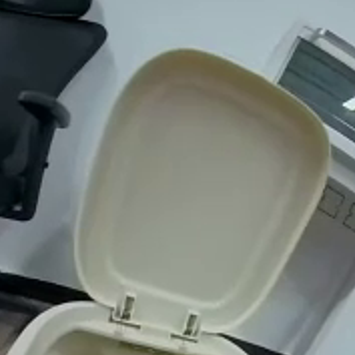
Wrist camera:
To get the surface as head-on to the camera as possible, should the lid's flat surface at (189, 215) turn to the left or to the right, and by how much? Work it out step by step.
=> Normal (right, down, forward): x=0.05, y=-0.04, z=-1.00
Result: turn it left by 5 degrees
